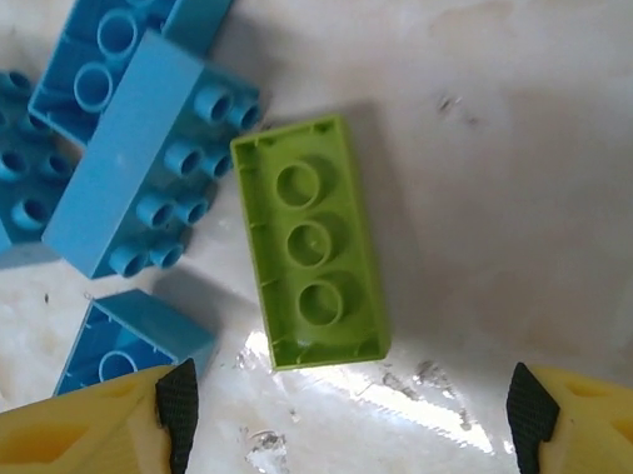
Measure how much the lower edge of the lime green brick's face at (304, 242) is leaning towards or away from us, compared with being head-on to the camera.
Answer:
away by 4 degrees
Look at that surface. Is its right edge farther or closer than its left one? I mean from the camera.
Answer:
closer
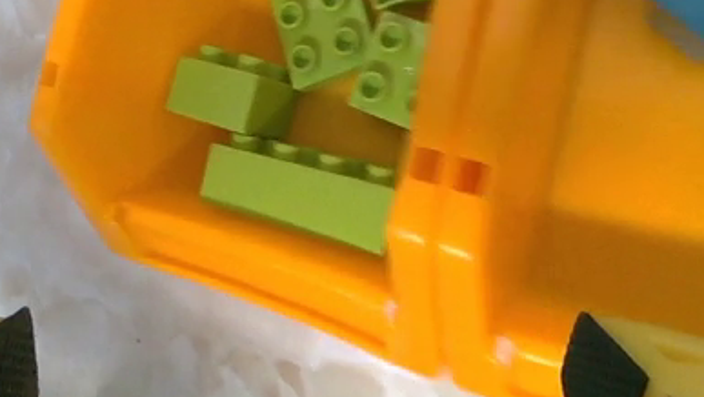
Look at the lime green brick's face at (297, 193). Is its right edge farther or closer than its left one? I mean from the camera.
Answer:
closer
